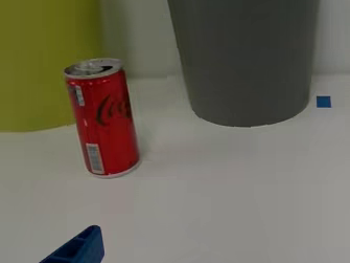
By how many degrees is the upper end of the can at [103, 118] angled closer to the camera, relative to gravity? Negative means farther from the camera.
1

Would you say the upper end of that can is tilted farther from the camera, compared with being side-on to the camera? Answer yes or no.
No.

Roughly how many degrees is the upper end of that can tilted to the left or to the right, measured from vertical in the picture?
Left by 10 deg.

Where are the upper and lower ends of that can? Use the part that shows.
[92, 59] and [113, 176]

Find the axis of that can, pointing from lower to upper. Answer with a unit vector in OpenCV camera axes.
x=-0.10, y=-0.89, z=-0.45

